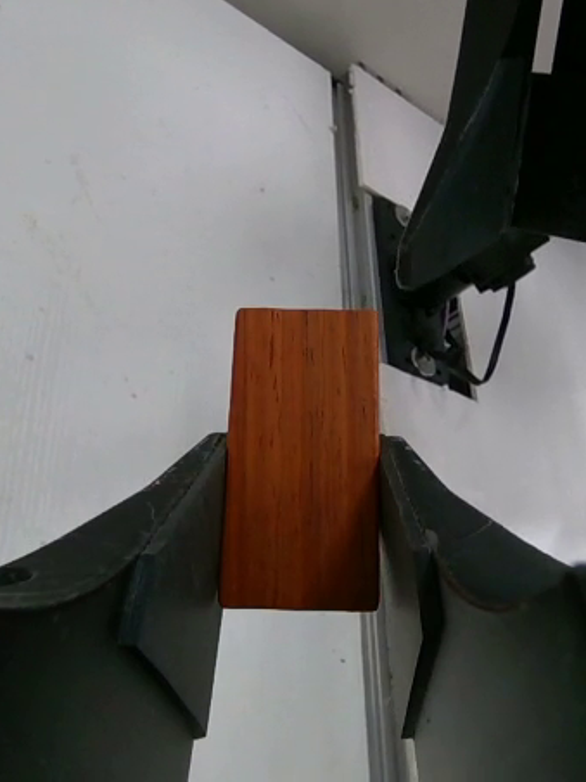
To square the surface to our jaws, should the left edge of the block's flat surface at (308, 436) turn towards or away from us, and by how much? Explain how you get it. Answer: Normal (right, down, forward): (-0.09, -0.31, -0.95)
Line between the fingertips: (1.00, -0.01, -0.06)
Result: turn it 2 degrees towards us
